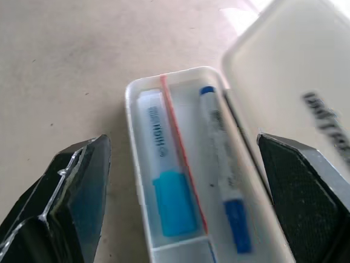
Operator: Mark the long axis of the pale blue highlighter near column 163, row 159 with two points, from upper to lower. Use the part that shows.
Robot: column 147, row 91 and column 181, row 234
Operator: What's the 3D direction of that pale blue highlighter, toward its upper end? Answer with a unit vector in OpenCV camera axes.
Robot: (-0.24, -0.86, 0.46)
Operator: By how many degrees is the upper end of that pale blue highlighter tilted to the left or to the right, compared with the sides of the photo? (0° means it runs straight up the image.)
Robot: To the left by 13 degrees.
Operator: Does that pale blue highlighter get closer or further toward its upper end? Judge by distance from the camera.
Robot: Further.
